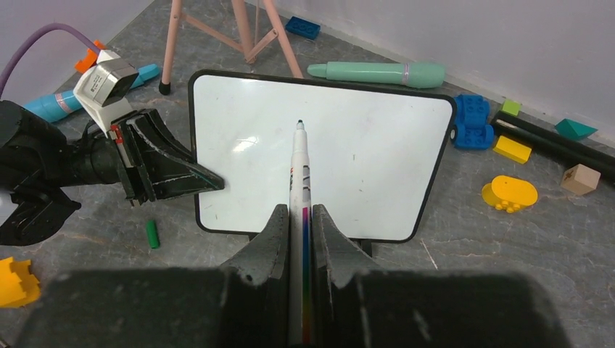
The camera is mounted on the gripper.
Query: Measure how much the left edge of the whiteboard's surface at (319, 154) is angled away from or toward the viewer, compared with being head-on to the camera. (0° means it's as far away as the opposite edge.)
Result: 5 deg toward
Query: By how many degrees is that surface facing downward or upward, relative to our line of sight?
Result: 22 deg down
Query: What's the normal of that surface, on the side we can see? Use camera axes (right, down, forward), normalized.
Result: (0.04, 0.43, -0.90)
